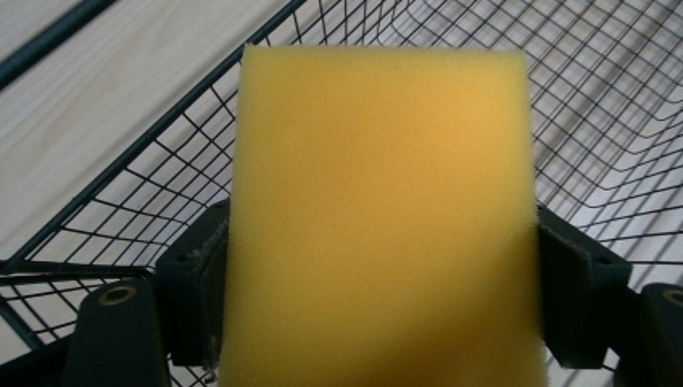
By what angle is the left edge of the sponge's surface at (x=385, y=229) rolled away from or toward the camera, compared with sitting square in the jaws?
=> 2 deg toward
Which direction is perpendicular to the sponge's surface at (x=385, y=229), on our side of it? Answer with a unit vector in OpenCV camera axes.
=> x=0.04, y=-0.10, z=-0.99
